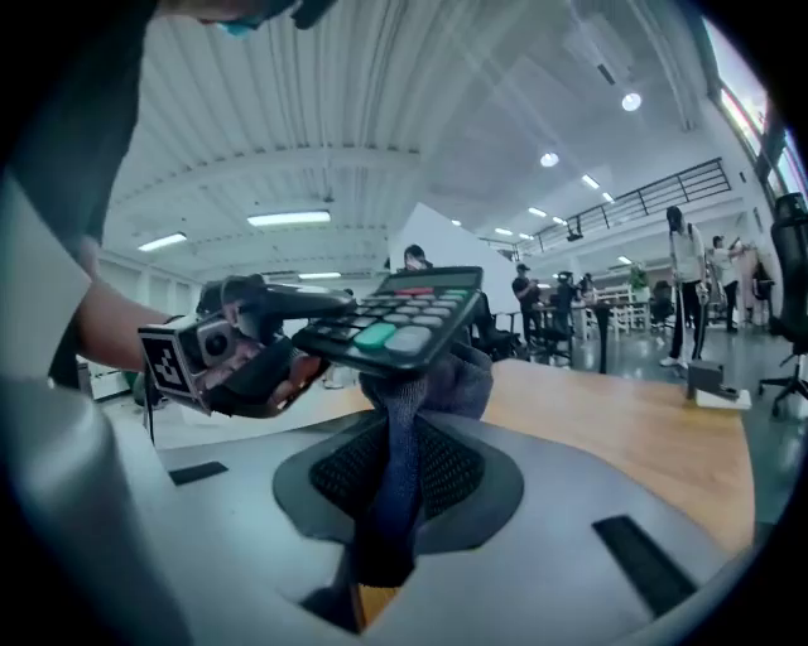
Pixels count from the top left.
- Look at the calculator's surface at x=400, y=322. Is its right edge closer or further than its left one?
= Closer
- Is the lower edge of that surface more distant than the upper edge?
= No
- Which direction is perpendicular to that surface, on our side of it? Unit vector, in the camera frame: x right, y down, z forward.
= (-0.21, -0.84, -0.50)
